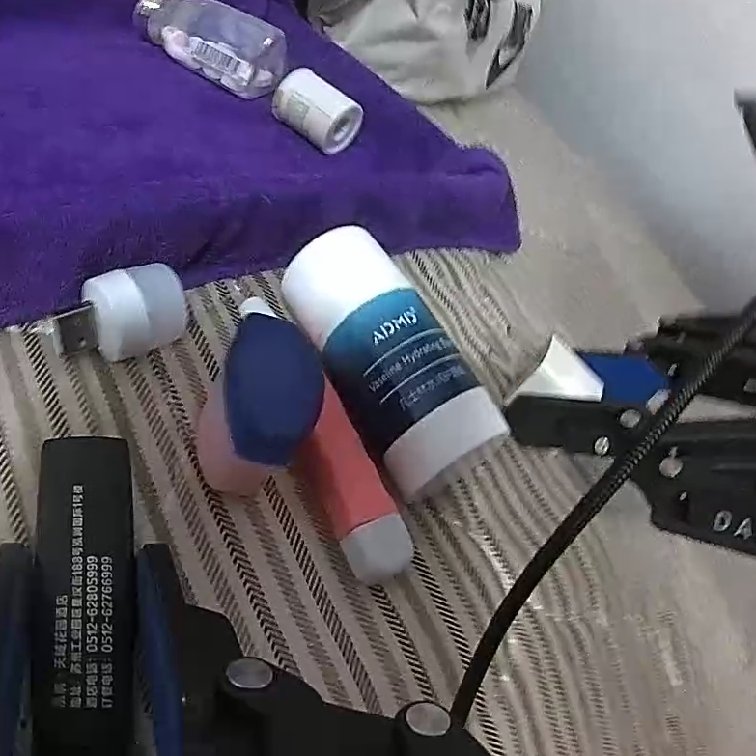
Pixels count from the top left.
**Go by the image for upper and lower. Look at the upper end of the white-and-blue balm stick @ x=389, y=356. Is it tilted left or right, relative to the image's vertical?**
left

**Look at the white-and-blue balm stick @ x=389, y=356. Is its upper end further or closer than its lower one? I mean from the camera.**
further

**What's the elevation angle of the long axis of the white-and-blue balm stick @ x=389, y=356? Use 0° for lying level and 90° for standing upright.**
1°

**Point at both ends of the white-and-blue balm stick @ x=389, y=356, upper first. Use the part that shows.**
x=311, y=241 and x=458, y=478

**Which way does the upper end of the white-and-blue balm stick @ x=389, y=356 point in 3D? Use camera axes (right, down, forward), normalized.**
[-0.50, -0.80, 0.33]

